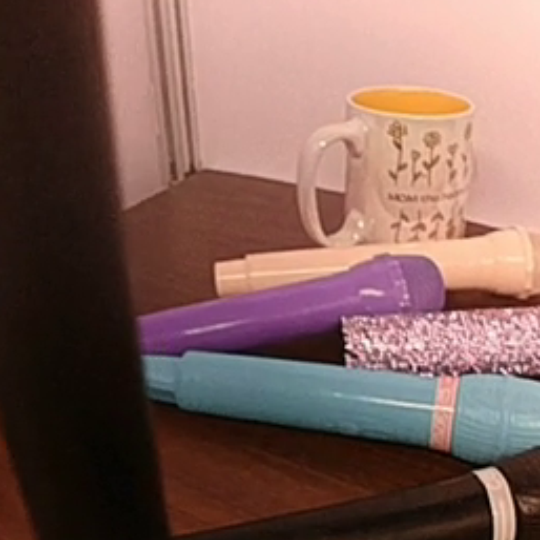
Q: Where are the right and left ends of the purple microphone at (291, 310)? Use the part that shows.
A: (442, 277) and (141, 347)
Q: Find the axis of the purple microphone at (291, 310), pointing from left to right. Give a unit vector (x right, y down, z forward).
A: (0.96, -0.22, 0.14)
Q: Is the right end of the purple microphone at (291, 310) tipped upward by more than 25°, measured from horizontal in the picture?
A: No.
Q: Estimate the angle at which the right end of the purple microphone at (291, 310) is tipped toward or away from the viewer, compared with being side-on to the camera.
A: 10° away.
